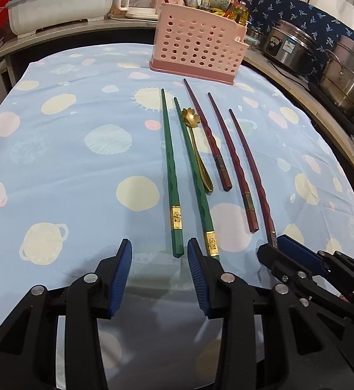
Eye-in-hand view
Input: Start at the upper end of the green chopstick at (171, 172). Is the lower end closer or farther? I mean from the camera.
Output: closer
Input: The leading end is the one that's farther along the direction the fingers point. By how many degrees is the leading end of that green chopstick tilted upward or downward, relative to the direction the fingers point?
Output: up by 43°
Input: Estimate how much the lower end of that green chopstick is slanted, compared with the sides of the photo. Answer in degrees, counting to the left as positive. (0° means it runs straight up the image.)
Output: -6
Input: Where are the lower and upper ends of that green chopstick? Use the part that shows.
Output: (179, 257) and (162, 88)
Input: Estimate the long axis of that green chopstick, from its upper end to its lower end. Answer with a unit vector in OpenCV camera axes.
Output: (0.09, 0.85, -0.52)
